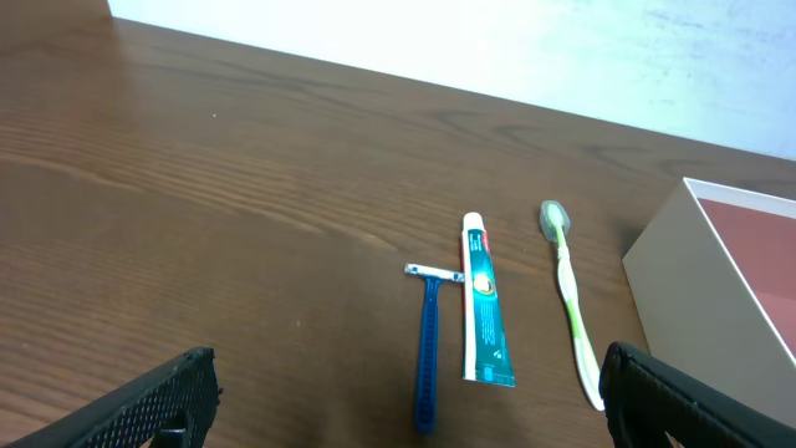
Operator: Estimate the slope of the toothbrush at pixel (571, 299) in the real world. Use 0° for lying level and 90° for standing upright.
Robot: 5 degrees
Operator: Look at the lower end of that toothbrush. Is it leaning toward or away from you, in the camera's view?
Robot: toward
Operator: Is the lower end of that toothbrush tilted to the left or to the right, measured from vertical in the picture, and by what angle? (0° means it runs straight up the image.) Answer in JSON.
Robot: {"direction": "right", "degrees": 12}
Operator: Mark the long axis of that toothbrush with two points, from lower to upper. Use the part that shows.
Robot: (596, 410) and (549, 199)
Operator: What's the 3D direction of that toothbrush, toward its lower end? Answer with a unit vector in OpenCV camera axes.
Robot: (-0.10, 0.73, -0.68)
